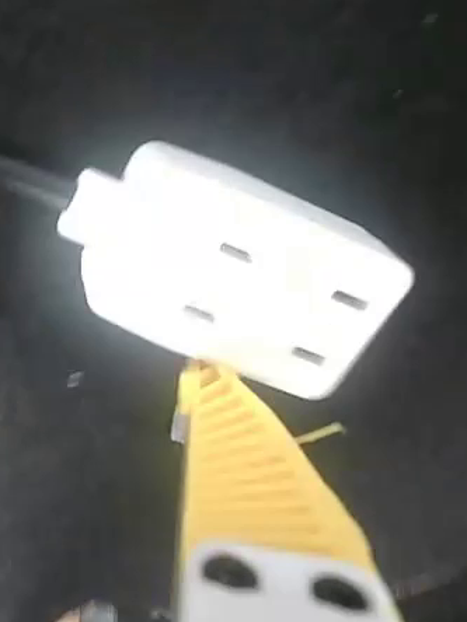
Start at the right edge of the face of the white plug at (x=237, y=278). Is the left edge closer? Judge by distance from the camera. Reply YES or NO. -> YES
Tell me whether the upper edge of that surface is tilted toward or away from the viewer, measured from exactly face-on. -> toward the viewer
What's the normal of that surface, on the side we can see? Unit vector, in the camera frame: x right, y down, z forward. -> [0.13, 0.56, -0.82]
